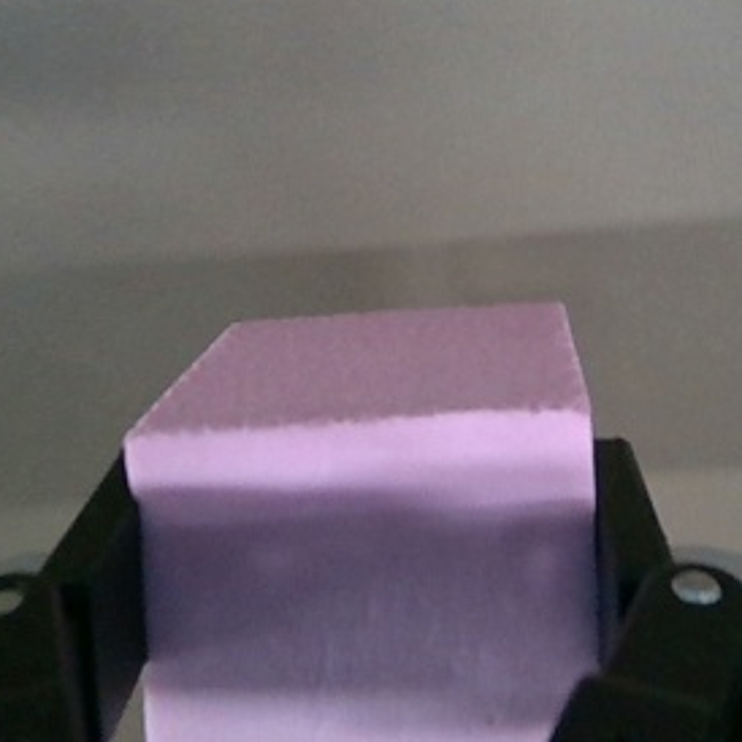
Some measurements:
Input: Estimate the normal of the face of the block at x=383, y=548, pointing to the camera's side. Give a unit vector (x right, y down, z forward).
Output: [-0.12, 0.31, -0.94]
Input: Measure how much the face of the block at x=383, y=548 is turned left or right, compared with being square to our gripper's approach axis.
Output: Left by 4 degrees.
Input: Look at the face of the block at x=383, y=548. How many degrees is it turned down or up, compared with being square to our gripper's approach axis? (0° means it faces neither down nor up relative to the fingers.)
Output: Up by 3 degrees.
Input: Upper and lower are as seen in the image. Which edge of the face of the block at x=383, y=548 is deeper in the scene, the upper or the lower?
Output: Lower.
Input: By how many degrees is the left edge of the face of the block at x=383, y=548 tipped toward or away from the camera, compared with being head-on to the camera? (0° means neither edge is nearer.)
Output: Away by 7 degrees.
